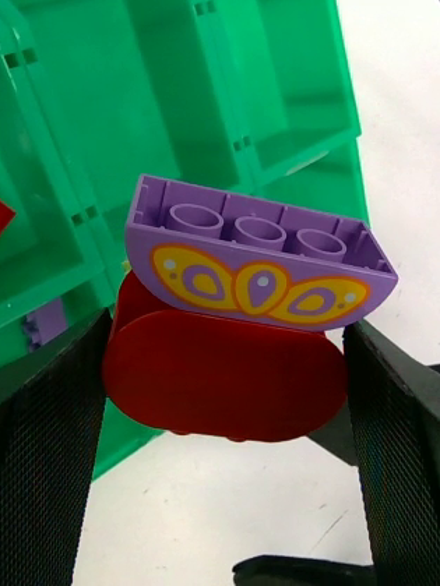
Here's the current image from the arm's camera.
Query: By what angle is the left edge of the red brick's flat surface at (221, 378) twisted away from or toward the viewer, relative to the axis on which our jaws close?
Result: toward by 5°
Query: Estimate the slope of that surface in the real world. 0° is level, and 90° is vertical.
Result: 36°
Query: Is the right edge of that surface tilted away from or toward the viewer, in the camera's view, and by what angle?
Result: away by 3°
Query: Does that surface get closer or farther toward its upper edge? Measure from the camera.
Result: closer
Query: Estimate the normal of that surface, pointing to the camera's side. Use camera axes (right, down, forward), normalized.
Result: (0.03, 0.48, -0.88)
